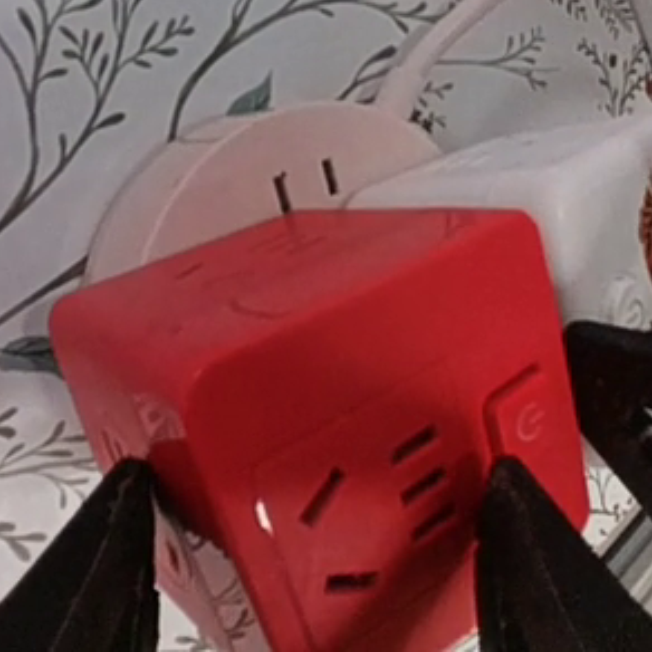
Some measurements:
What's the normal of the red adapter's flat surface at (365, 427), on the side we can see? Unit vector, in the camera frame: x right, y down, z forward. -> x=0.52, y=0.12, z=-0.85
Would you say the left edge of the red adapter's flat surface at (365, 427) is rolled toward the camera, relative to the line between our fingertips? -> Yes.
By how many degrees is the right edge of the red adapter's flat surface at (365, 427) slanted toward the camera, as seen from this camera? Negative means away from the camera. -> -35
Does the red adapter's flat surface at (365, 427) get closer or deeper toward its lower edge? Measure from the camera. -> Deeper.
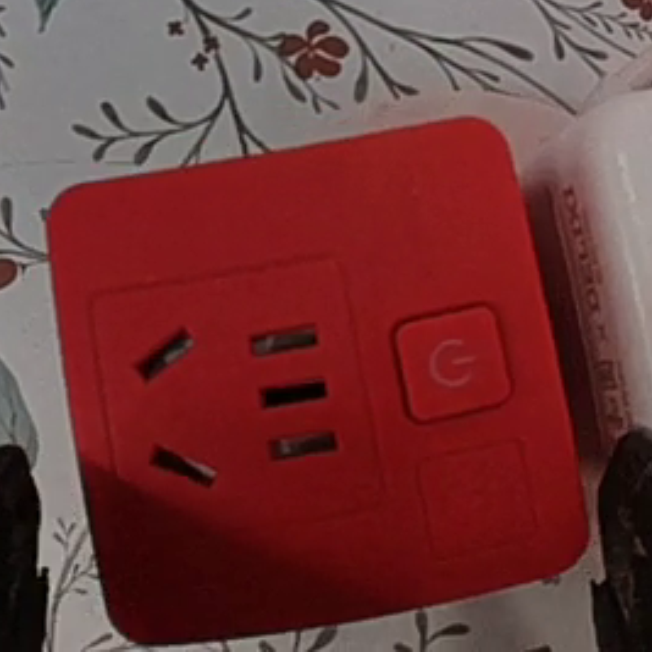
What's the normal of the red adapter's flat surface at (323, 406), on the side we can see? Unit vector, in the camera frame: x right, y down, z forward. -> x=0.01, y=-0.03, z=-1.00
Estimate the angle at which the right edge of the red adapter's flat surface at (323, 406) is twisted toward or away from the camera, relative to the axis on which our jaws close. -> 0 degrees.
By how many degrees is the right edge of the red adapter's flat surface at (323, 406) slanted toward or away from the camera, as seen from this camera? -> 0 degrees.
